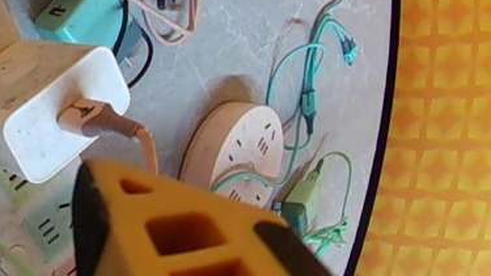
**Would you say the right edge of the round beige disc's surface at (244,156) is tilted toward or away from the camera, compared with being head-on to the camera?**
away

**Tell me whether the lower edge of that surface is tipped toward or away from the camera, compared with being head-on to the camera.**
away

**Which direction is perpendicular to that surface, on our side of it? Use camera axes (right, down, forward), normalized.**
(0.83, 0.18, -0.52)

